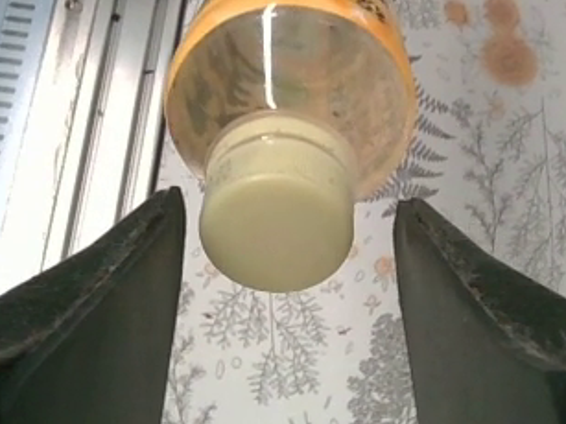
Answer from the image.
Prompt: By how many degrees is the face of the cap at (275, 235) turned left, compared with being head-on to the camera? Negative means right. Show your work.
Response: Normal (right, down, forward): x=0.00, y=0.61, z=-0.79
Result: 1

